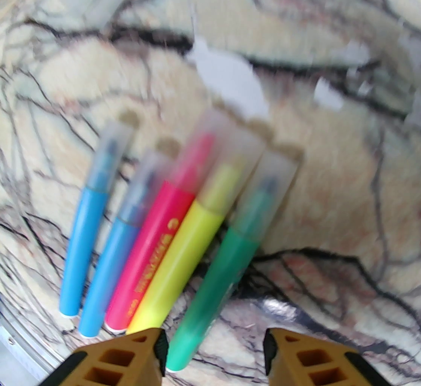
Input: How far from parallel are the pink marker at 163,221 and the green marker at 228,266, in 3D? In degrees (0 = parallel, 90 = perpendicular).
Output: 4°.
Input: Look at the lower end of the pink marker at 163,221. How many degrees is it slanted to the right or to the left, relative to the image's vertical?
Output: Left by 27°.
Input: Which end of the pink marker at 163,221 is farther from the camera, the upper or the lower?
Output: Lower.
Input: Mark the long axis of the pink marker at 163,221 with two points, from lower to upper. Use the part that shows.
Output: 111,331 and 222,112
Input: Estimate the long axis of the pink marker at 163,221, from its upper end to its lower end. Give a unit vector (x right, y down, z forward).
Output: (-0.48, 0.87, 0.13)
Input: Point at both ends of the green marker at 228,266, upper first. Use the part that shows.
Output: 282,155 and 168,370
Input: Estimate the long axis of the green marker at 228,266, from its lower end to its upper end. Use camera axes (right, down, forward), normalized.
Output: (0.42, -0.90, -0.13)
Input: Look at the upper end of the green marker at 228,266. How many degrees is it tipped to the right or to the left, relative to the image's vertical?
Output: Right by 28°.
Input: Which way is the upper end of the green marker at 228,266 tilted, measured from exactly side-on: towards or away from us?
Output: Towards.
